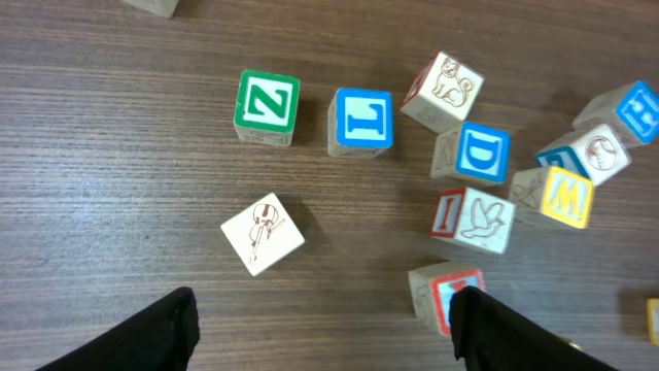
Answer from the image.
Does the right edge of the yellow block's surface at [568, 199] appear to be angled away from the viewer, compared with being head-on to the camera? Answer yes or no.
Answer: yes
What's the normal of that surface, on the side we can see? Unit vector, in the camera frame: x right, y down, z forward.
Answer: (0.09, -0.11, -0.99)
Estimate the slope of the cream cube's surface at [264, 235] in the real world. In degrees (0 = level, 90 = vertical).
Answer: 4°
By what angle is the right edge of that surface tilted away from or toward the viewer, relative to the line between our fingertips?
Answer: away by 11°
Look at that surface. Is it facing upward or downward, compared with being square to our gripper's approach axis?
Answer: up
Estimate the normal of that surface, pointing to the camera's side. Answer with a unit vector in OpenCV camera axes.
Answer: (0.19, -0.07, -0.98)
